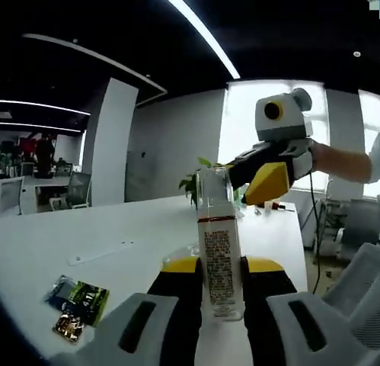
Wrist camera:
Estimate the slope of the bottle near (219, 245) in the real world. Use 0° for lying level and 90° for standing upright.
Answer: 72 degrees
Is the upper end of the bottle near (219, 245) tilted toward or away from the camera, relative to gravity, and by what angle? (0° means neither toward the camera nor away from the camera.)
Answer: away by 15 degrees
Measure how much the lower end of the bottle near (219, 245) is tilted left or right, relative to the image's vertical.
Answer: right by 4 degrees
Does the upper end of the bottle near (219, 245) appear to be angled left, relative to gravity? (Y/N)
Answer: Y
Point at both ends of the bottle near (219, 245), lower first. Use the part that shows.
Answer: (225, 321) and (214, 167)
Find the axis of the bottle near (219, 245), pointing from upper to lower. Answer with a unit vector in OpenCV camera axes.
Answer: (0.03, 0.98, -0.21)
